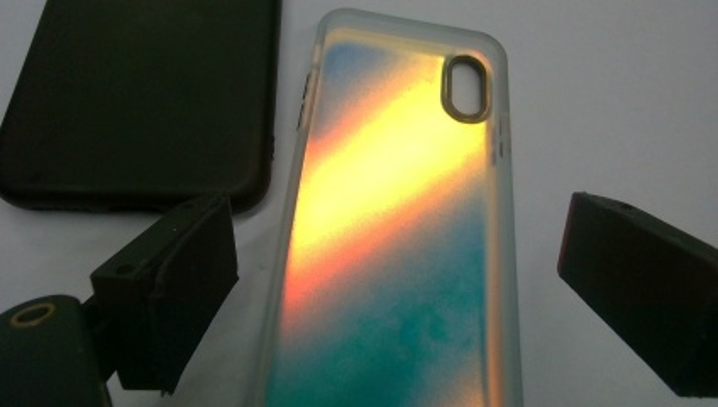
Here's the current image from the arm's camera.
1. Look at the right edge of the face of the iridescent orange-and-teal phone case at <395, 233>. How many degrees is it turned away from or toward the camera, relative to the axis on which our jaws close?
away from the camera by 8°
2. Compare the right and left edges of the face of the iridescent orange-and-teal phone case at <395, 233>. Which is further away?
the right edge
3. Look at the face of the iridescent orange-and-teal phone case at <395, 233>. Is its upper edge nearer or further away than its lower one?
further away
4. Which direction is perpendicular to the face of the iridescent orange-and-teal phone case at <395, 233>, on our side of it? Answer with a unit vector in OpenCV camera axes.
[0.14, -0.35, -0.93]
